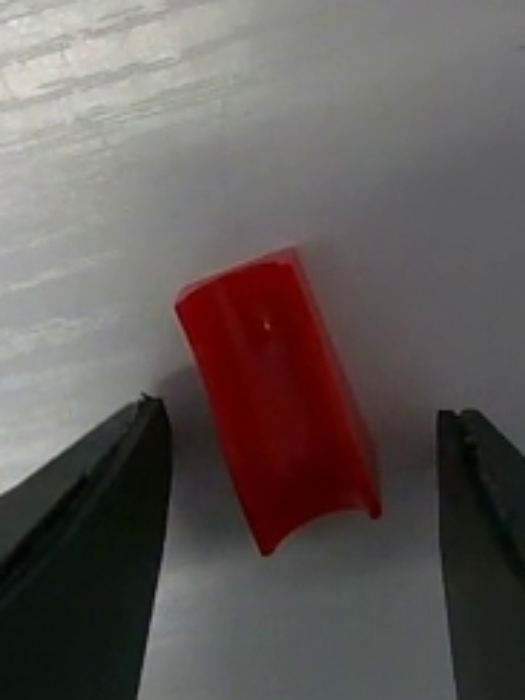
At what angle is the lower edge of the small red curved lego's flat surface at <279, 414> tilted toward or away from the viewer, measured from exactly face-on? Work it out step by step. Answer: Normal (right, down, forward): [-0.10, 0.25, -0.96]
Result: 18 degrees away from the viewer
